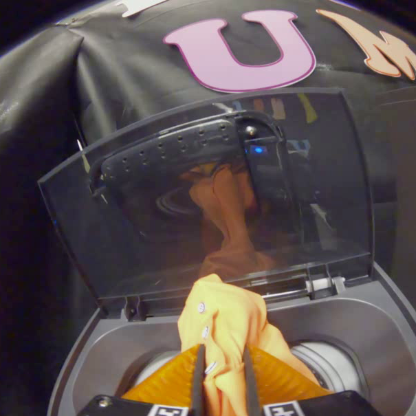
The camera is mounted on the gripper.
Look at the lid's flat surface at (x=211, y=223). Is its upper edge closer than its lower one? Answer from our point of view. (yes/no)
yes
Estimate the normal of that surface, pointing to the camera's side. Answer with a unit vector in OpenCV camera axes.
x=-0.14, y=0.19, z=-0.97
